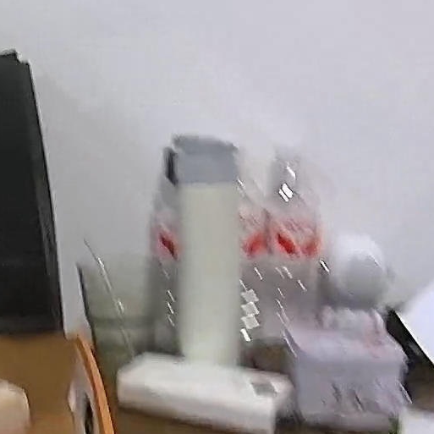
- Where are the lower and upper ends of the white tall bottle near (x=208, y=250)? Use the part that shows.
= (x=201, y=363) and (x=207, y=136)
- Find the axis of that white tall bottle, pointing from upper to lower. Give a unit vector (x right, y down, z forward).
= [-0.04, 0.99, 0.14]
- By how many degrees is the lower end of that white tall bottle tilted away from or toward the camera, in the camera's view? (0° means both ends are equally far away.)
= Away from the camera by 11 degrees
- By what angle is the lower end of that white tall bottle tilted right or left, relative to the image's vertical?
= Left by 2 degrees
